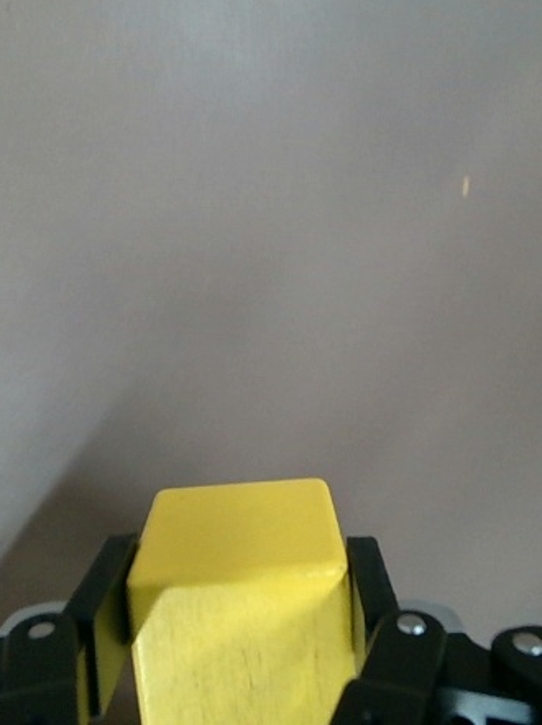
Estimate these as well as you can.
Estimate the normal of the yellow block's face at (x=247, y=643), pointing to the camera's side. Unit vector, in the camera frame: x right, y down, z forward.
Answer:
(0.02, 0.19, -0.98)
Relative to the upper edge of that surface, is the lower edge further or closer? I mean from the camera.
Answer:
further
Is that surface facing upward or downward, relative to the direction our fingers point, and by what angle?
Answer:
down by 1 degree
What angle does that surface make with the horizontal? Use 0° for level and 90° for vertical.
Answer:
10 degrees
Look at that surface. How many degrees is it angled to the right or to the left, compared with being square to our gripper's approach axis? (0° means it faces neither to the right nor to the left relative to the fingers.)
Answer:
right by 2 degrees
